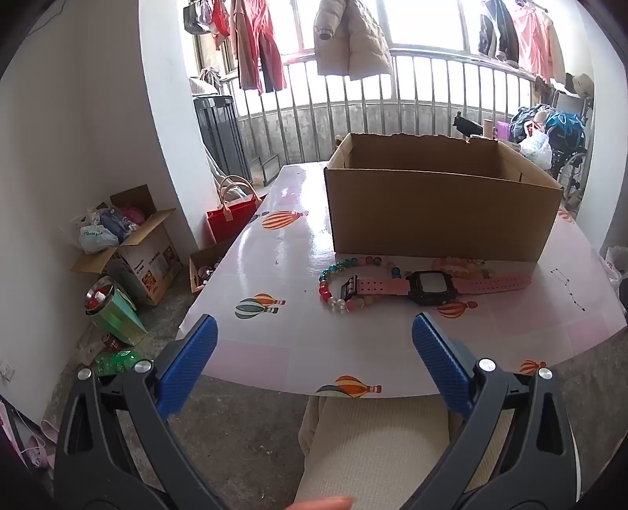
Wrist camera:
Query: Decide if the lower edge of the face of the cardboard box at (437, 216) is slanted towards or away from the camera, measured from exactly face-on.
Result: away
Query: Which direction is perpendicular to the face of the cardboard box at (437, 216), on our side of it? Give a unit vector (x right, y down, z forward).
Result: (-0.20, 0.67, -0.71)
